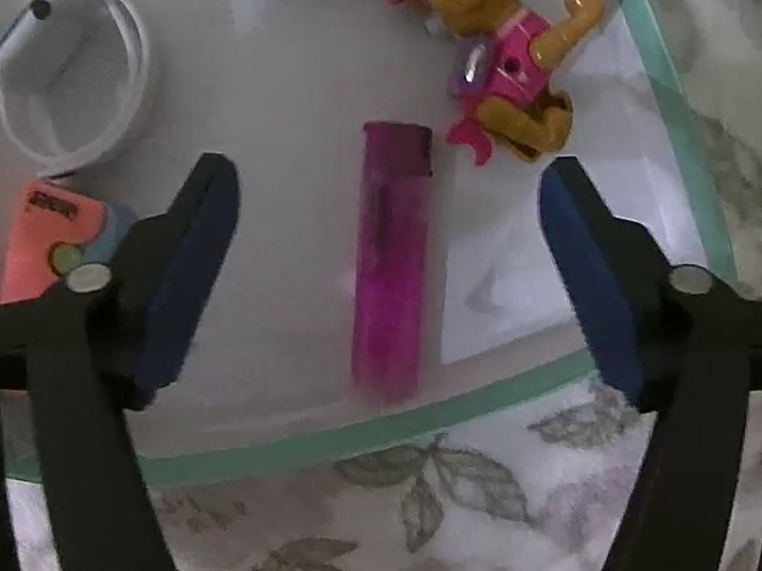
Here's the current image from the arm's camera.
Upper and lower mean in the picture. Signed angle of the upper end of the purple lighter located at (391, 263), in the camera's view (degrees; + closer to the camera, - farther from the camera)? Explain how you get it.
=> Ends: upper (400, 122); lower (381, 402)
Axis, lower to upper (right, down, forward): x=0.06, y=-0.99, z=-0.15
Result: 7
